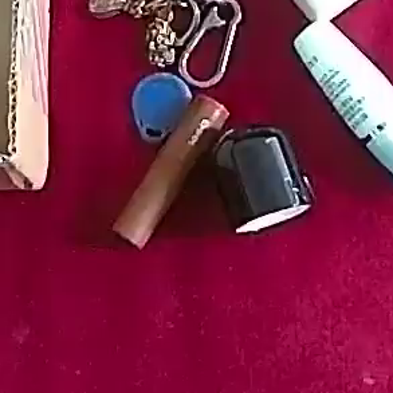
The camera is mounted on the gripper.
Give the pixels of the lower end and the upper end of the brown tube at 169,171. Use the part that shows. 125,242 and 213,99
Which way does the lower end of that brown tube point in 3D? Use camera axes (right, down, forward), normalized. x=-0.51, y=0.85, z=-0.12
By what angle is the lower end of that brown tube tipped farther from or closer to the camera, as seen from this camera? 7° closer
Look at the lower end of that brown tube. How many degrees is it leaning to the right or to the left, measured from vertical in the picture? 32° left
